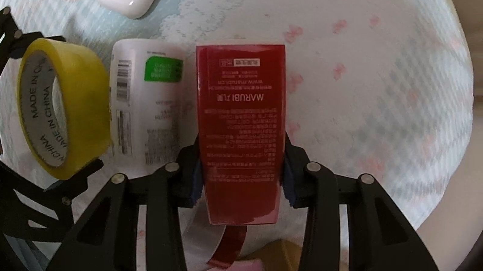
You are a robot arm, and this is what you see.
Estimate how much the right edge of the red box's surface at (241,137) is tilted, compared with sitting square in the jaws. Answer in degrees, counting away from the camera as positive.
0
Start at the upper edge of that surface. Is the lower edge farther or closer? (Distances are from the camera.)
Farther
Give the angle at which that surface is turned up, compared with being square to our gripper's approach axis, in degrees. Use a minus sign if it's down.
12
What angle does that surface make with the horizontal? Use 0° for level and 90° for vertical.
6 degrees
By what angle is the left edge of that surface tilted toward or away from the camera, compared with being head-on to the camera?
0 degrees
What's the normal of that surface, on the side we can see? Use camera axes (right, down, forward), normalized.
[0.00, 0.32, -0.95]
